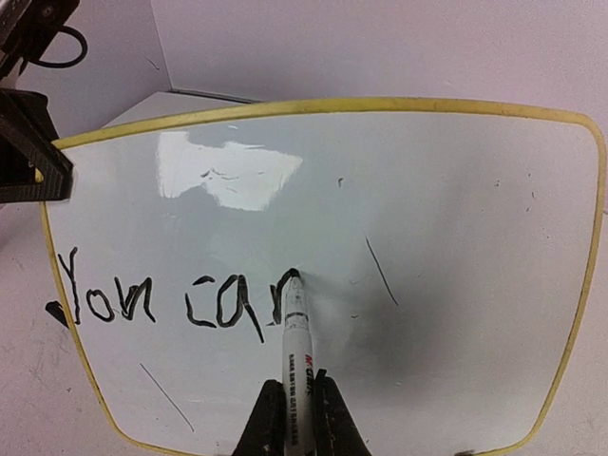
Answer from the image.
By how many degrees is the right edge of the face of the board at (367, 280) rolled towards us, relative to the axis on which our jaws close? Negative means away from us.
6

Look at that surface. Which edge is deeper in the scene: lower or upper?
Lower.

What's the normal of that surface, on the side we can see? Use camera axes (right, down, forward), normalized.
(-0.08, 0.23, -0.97)

